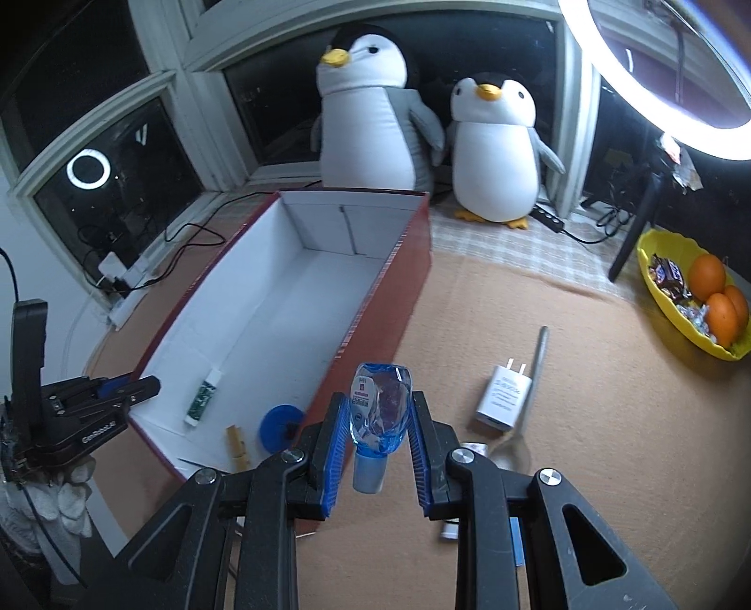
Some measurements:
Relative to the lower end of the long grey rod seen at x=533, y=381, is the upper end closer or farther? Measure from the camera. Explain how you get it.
Ends: upper x=545, y=326; lower x=518, y=436
Axis, lower to upper (right, down, forward): x=0.46, y=-0.73, z=0.50
Result: Farther
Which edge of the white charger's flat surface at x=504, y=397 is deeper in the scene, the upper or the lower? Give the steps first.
Normal (right, down, forward): x=-0.17, y=-0.59, z=-0.79
Result: The upper edge
